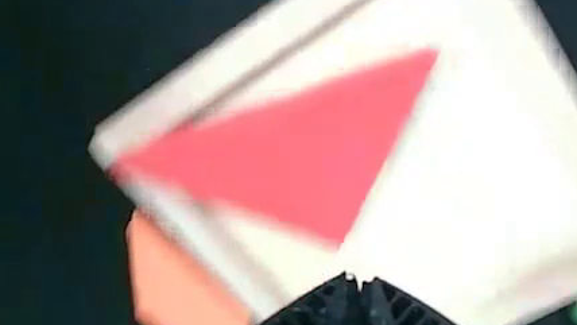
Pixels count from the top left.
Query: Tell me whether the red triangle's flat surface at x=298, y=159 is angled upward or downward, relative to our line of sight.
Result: Down.
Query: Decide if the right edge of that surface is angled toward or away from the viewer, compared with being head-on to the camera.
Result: Toward.
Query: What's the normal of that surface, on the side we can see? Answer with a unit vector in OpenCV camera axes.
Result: (-0.17, 0.33, -0.93)
